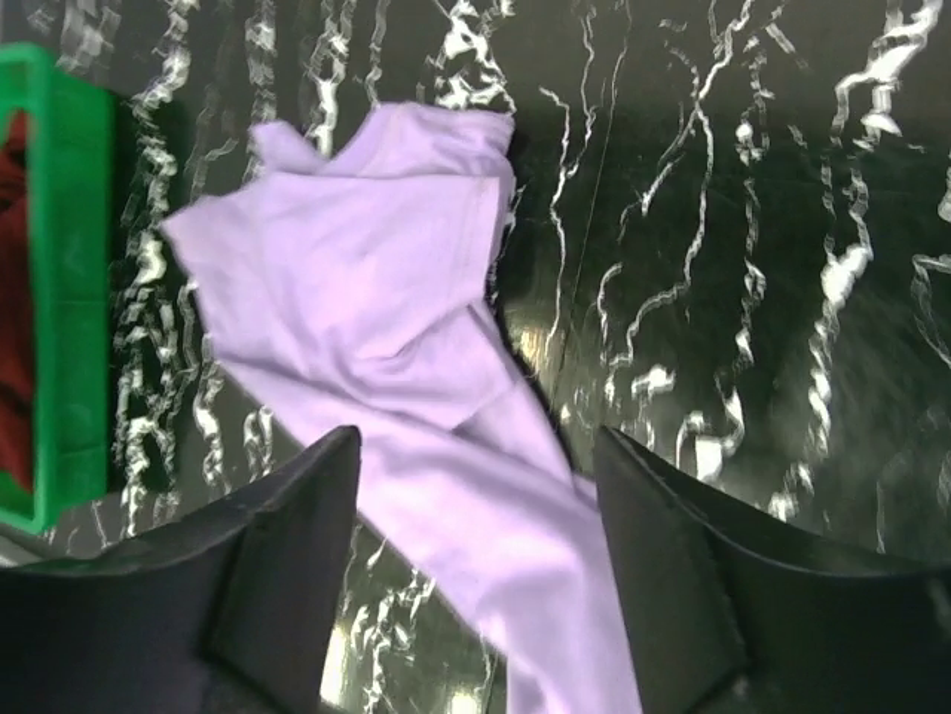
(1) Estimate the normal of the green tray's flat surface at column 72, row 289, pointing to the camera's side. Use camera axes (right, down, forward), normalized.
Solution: [0.97, 0.11, -0.21]
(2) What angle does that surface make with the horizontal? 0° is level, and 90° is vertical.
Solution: 78°
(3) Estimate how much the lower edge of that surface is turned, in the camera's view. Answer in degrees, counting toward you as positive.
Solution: -5
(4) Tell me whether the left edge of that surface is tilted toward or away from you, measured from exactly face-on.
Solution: toward me
